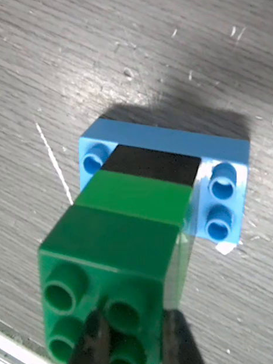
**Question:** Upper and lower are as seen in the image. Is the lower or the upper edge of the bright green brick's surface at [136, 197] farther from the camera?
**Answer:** The upper edge

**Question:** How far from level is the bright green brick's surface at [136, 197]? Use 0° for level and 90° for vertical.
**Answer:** 88°

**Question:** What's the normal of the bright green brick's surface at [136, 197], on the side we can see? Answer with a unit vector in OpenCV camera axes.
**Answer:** (0.00, -0.84, -0.55)

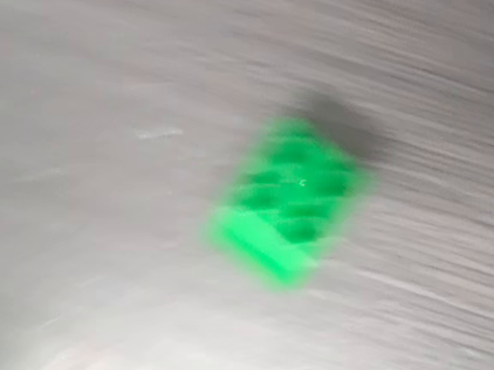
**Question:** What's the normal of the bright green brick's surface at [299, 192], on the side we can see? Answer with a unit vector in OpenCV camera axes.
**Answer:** (-0.17, -0.01, -0.98)

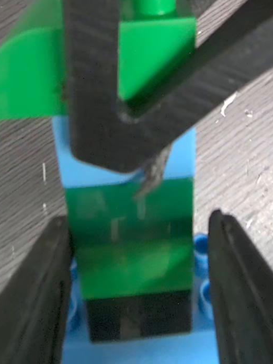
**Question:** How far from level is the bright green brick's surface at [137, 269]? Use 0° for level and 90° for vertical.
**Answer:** 27°

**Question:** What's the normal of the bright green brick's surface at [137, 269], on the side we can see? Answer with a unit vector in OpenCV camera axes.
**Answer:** (0.03, 0.61, -0.79)

